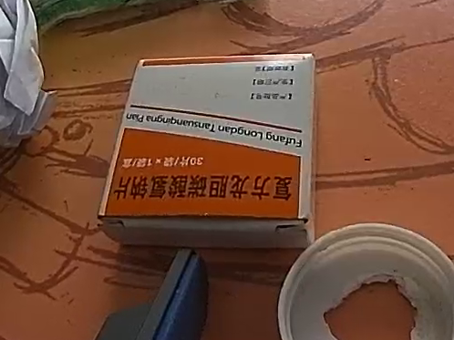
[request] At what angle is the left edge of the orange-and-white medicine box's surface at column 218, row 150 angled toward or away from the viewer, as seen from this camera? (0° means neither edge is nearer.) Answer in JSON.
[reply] {"direction": "away", "degrees": 13}
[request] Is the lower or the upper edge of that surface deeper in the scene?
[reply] upper
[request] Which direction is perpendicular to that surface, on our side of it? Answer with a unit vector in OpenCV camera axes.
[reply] [-0.18, -0.52, -0.83]
